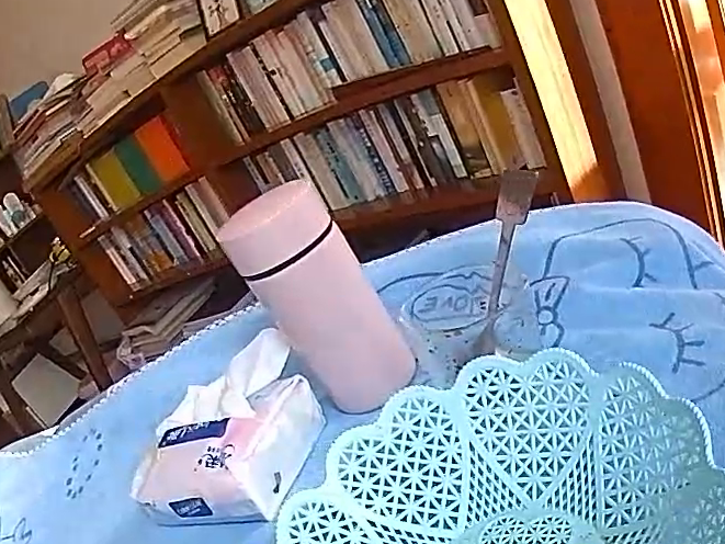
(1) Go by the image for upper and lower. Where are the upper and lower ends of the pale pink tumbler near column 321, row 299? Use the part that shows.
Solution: column 257, row 197 and column 385, row 402
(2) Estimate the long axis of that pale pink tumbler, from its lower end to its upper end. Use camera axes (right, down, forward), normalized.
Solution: (-0.44, -0.80, -0.41)
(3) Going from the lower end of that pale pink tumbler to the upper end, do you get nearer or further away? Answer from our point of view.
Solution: Nearer.
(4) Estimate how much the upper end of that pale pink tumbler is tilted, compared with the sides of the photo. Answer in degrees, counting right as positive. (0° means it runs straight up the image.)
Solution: -32
